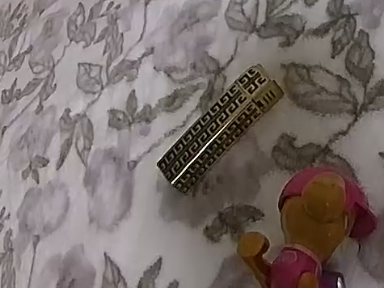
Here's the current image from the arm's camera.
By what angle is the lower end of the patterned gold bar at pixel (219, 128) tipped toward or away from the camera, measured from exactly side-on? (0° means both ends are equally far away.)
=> away by 5 degrees
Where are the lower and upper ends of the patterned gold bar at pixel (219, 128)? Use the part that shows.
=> (168, 182) and (272, 76)
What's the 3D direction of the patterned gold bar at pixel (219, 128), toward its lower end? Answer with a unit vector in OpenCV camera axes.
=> x=-0.70, y=0.70, z=0.14
